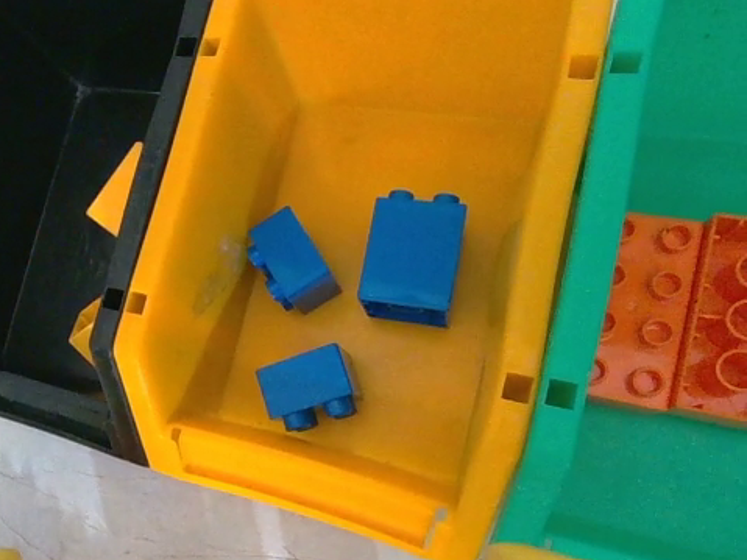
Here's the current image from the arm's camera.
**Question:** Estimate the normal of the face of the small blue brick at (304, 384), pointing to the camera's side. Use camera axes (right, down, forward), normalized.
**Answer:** x=-0.11, y=-0.25, z=-0.96

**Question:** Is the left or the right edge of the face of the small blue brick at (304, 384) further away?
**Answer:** The left edge

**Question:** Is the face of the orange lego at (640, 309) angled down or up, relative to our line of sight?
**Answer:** Up

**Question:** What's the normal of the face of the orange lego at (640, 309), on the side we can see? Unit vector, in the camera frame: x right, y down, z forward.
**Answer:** x=-0.07, y=-0.25, z=-0.97

